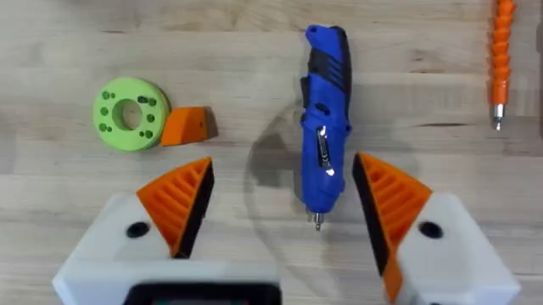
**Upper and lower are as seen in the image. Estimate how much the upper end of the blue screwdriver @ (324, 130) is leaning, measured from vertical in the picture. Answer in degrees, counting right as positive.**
3

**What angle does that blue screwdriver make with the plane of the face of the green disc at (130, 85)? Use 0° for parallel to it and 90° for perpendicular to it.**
3 degrees

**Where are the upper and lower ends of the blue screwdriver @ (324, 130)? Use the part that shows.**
(330, 24) and (319, 231)

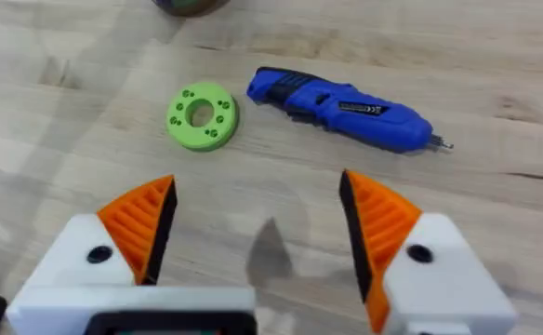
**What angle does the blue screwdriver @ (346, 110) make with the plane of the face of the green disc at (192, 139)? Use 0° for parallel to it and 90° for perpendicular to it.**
2 degrees

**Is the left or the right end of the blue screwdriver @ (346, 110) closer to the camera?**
The right end

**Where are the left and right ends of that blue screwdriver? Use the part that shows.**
(251, 77) and (452, 148)

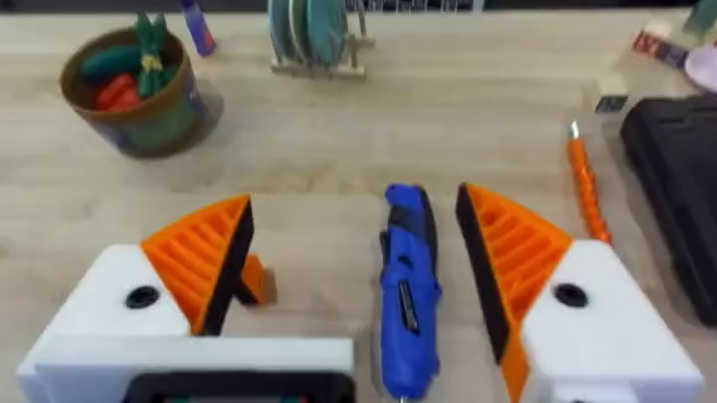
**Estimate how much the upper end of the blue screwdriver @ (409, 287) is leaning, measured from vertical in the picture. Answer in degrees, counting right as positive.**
1

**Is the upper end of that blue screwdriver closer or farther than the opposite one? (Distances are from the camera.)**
Farther

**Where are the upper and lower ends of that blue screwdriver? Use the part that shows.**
(410, 184) and (407, 401)

